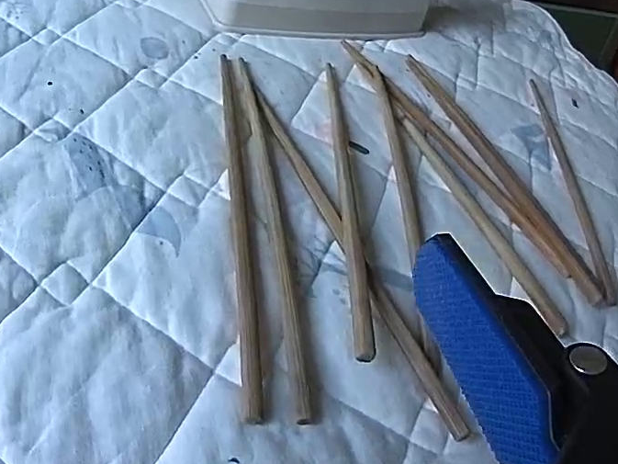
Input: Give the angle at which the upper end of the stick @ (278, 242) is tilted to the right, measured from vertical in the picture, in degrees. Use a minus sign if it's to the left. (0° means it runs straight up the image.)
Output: -11
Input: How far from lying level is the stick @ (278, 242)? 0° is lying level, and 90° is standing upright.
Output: 0°.
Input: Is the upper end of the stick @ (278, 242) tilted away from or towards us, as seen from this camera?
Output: Away.
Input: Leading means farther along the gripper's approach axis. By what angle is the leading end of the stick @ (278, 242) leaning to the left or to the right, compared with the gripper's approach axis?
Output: Left by 2°.
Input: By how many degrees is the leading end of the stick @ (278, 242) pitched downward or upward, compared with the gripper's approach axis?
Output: Up by 19°.
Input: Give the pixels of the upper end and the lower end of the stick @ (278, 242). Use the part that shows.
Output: (242, 59) and (310, 423)
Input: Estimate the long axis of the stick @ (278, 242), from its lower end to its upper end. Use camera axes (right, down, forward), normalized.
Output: [-0.19, -0.75, 0.63]
